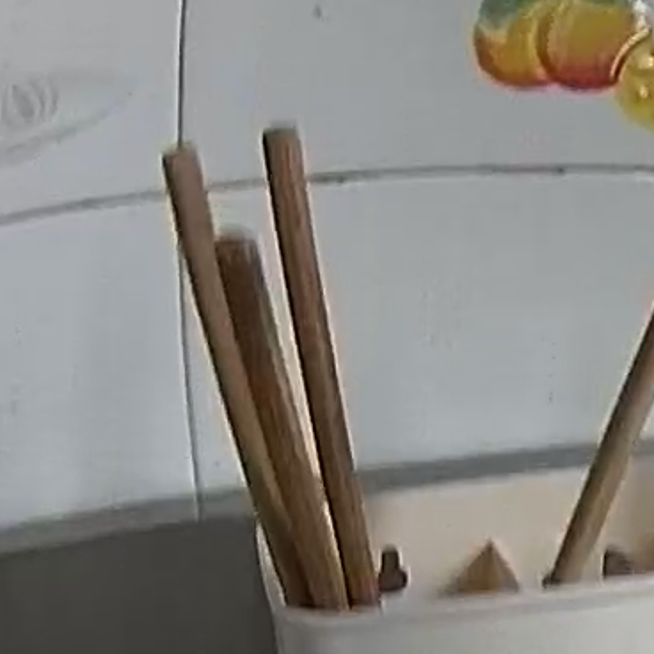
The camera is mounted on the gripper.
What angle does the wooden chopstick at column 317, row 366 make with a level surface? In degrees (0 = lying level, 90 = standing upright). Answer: 79 degrees
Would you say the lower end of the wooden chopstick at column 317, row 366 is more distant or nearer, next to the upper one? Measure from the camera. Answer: more distant
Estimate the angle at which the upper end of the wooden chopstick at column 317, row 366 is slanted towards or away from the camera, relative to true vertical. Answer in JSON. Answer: {"direction": "towards", "degrees": 8}
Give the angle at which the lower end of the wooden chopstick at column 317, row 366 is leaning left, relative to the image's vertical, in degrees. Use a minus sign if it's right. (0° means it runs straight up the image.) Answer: -10
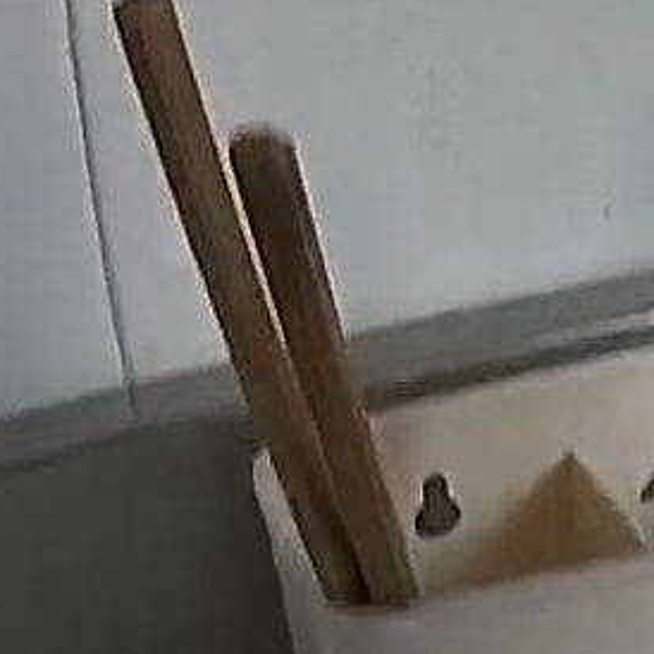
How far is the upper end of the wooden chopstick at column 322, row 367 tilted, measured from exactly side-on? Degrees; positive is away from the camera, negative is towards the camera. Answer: -52
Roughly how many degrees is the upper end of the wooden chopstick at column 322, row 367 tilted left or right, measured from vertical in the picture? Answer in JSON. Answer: {"direction": "left", "degrees": 16}
